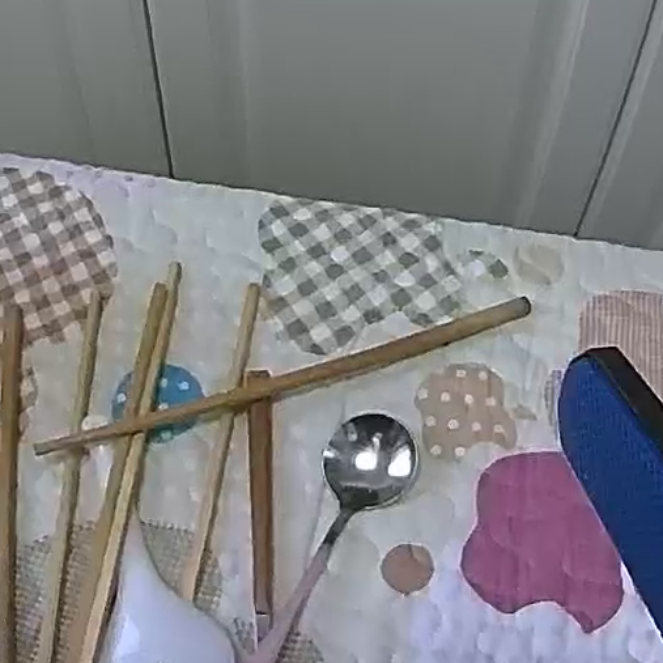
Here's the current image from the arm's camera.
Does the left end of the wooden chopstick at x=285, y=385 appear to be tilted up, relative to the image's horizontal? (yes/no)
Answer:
No.
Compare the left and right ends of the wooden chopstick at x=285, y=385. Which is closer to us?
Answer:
Left.
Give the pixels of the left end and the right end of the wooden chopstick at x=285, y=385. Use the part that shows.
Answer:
x=34, y=448 and x=530, y=304
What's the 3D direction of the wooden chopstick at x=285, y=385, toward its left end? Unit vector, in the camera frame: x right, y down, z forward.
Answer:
[-0.93, 0.28, -0.23]
